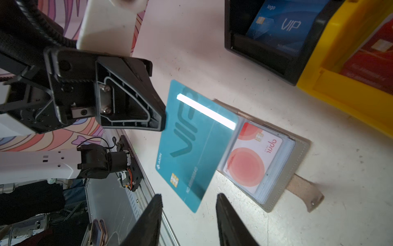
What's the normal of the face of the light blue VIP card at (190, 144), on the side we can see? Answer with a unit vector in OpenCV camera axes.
x=-0.61, y=0.22, z=-0.77
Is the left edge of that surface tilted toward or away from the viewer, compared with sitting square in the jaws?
away from the viewer
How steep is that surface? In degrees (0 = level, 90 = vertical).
17 deg
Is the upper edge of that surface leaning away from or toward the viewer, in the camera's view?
toward the viewer
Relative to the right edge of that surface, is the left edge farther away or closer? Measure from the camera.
farther away
